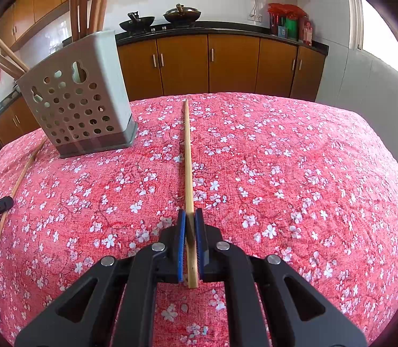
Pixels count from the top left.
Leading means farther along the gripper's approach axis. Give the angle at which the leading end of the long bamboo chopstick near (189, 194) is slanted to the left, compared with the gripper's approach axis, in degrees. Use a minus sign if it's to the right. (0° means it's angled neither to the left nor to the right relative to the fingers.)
2
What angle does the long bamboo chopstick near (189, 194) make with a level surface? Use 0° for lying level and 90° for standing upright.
1°
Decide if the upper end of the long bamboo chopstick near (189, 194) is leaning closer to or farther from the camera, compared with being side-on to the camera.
farther from the camera
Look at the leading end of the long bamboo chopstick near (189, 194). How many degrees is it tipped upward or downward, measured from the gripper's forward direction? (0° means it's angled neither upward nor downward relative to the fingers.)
36° upward
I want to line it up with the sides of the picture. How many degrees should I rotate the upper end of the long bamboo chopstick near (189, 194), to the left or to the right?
turn it 2° to the right
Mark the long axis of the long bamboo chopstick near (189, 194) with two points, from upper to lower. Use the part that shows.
(186, 99) and (193, 288)
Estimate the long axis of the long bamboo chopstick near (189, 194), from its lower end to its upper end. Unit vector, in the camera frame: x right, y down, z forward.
(-0.07, -0.77, 0.63)
